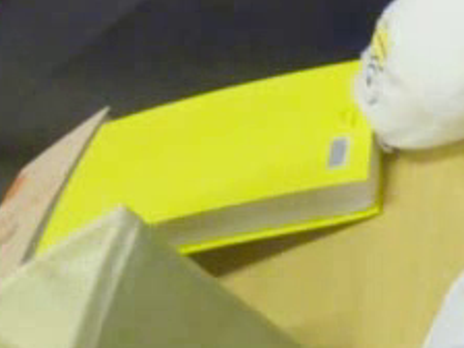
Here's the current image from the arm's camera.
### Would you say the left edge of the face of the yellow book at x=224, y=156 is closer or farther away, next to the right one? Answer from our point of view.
Farther away

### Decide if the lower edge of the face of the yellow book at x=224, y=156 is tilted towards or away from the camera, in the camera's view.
Towards the camera

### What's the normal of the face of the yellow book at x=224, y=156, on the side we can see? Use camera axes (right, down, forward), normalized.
[-0.38, -0.70, -0.61]

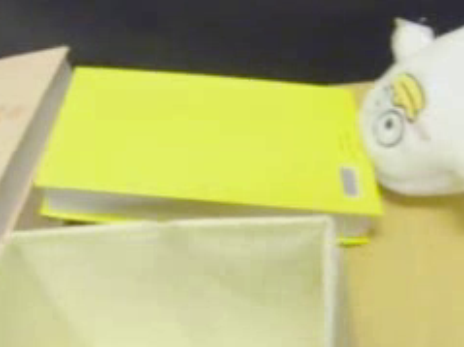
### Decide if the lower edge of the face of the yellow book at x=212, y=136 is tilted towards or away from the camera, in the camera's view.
Towards the camera

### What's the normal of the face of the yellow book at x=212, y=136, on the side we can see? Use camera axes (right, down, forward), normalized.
[0.11, -0.67, -0.73]

